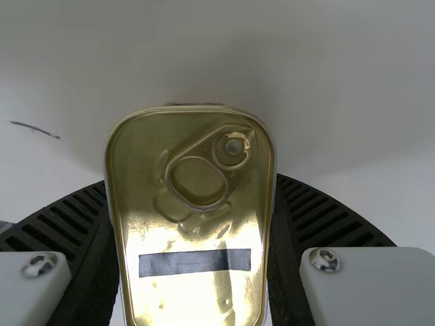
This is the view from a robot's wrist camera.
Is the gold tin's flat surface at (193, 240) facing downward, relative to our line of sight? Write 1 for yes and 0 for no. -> 1
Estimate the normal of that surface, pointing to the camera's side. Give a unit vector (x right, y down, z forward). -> (0.07, 0.20, -0.98)
